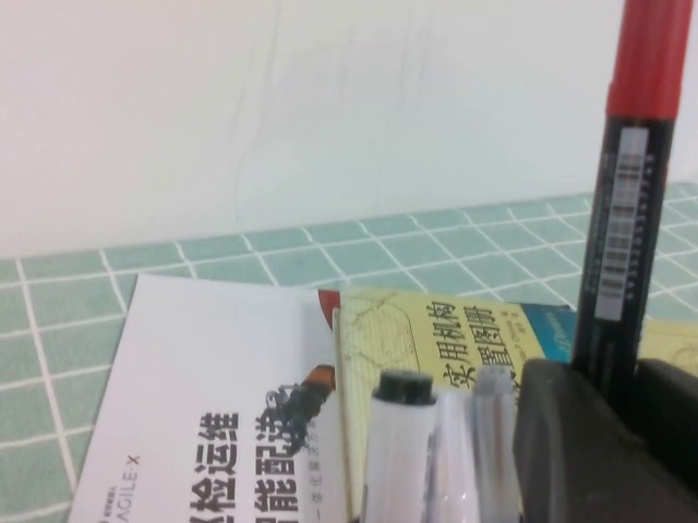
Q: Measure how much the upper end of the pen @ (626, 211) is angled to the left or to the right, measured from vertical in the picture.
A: 8 degrees right
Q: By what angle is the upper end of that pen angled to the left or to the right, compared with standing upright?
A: 16 degrees left
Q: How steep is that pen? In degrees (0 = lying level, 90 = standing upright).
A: 69 degrees
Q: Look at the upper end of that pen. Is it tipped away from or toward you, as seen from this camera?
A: toward
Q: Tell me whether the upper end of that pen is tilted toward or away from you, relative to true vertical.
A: away
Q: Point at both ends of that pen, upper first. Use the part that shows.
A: (656, 0) and (599, 407)
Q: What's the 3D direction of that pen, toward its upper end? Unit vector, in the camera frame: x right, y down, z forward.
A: (0.04, -0.97, -0.23)
